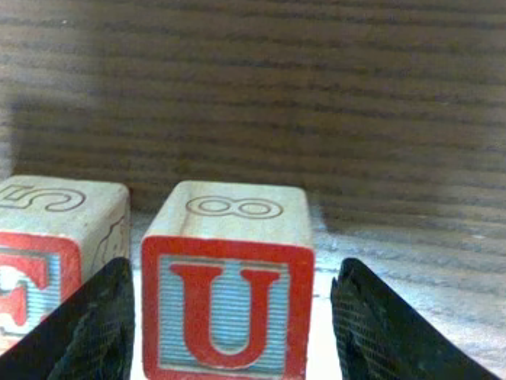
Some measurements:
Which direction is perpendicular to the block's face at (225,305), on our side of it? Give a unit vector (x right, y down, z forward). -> (0.01, 0.26, -0.97)
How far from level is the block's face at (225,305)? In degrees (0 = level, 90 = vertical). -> 5 degrees
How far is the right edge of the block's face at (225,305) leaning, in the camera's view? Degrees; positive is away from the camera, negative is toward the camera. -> -3
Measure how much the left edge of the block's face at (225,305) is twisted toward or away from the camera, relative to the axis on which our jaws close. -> Away by 2 degrees
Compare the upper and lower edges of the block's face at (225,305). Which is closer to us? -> Upper
